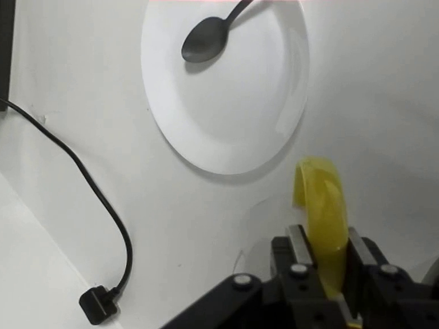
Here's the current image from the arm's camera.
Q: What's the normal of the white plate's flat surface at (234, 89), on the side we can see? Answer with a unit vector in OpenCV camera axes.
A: [-0.63, 0.20, -0.75]
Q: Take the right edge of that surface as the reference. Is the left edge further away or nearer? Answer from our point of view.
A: further away
